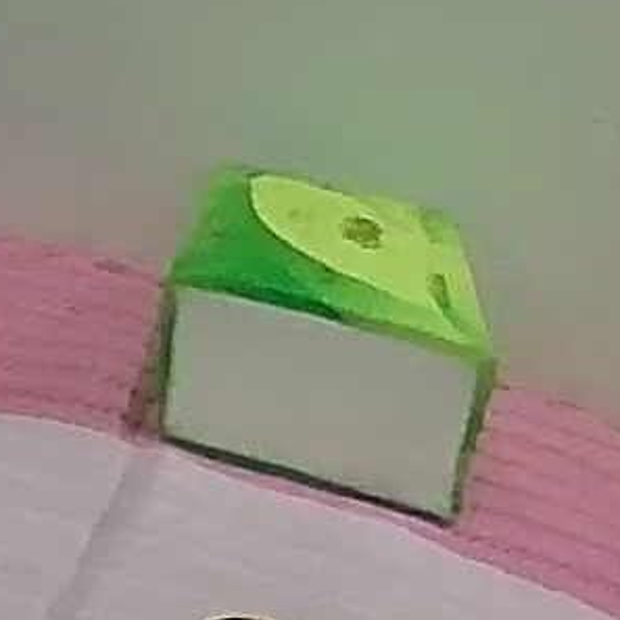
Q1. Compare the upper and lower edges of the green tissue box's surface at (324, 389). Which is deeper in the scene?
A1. The lower edge.

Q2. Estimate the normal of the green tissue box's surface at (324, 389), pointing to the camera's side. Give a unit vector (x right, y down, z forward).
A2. [-0.04, 0.31, -0.95]

